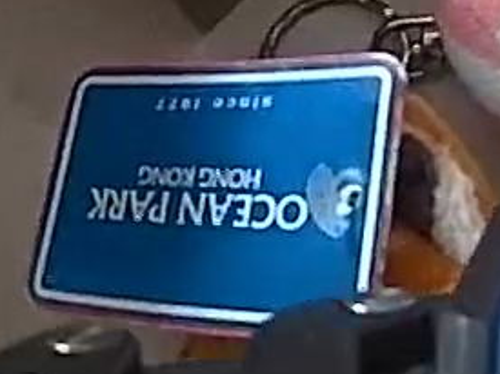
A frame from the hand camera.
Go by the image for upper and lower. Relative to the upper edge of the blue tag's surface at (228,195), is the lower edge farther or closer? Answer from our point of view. Closer
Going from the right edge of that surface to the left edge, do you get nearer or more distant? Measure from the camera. More distant
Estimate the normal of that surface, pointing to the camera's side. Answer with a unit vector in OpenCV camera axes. [-0.56, -0.31, -0.77]
